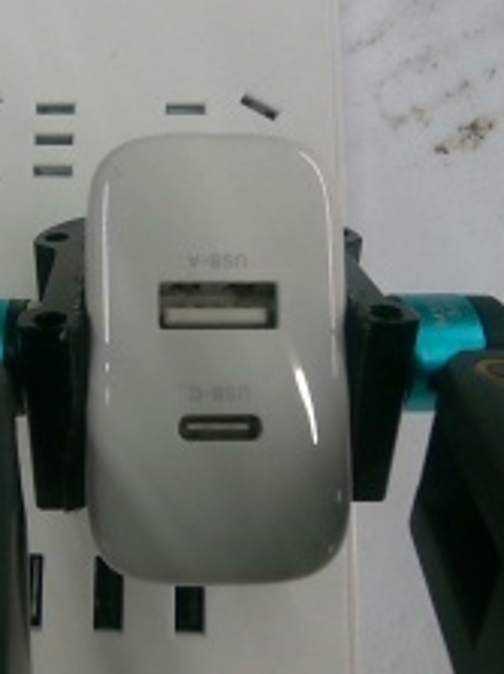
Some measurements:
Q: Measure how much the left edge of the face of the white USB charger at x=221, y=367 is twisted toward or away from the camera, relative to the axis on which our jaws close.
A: 2 degrees away from the camera
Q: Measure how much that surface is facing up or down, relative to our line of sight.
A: 5 degrees up
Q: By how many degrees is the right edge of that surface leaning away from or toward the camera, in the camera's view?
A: 6 degrees away from the camera
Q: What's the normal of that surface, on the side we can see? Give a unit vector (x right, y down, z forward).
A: (0.14, -0.12, -0.98)
